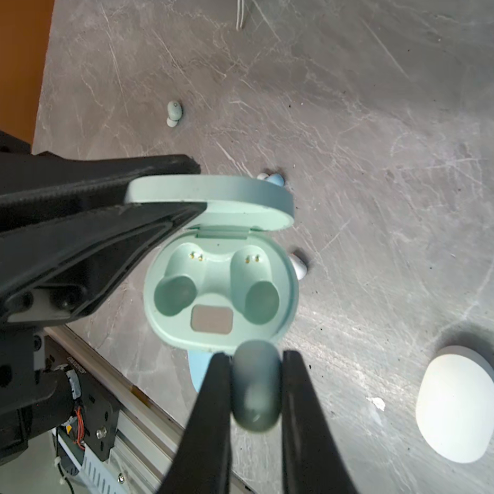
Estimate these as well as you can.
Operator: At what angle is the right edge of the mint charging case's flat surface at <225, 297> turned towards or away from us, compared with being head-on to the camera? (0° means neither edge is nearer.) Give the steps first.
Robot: Normal (right, down, forward): (-0.32, -0.15, -0.94)
Result: towards us by 22 degrees
